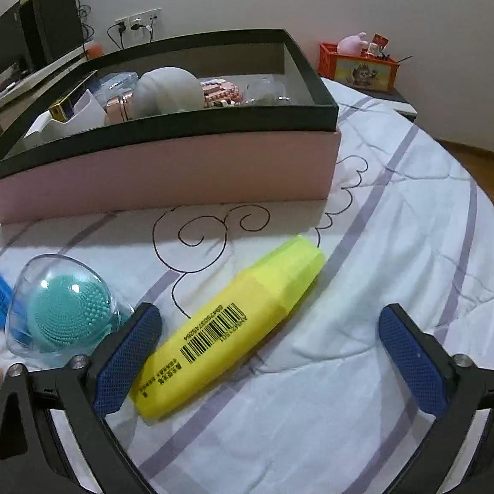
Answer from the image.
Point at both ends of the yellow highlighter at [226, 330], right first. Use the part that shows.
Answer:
[316, 246] and [134, 406]
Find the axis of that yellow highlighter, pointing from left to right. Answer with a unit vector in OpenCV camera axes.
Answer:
(0.74, -0.62, 0.26)
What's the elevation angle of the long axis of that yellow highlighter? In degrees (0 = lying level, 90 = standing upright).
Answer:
4 degrees
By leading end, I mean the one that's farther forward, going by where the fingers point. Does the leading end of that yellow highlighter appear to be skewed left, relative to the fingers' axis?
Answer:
No
